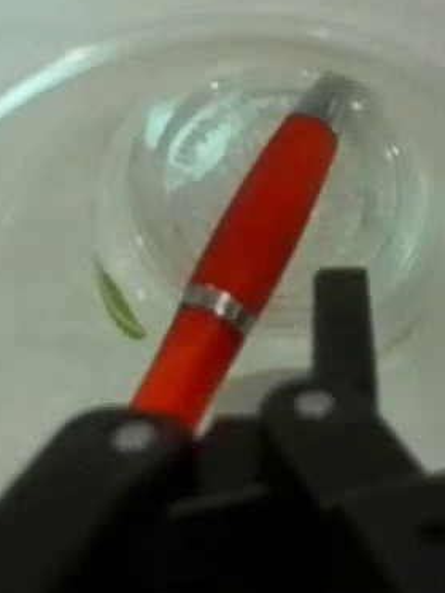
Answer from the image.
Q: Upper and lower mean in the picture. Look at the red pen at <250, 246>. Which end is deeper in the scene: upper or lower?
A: upper
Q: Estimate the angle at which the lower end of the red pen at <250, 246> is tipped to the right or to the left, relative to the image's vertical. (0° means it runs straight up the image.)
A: 26 degrees left
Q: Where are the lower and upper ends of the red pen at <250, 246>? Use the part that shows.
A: <164, 422> and <334, 73>
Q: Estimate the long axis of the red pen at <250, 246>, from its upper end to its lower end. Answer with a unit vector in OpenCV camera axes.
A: (-0.40, 0.82, -0.42)
